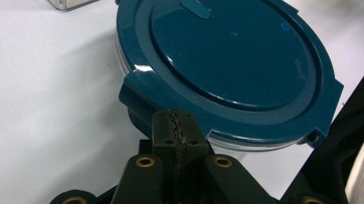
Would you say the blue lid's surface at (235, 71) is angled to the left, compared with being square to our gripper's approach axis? Nope.
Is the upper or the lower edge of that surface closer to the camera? Lower.
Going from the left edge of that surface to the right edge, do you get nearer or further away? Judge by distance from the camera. Further away.
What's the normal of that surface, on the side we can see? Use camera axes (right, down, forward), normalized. [0.33, -0.49, -0.81]
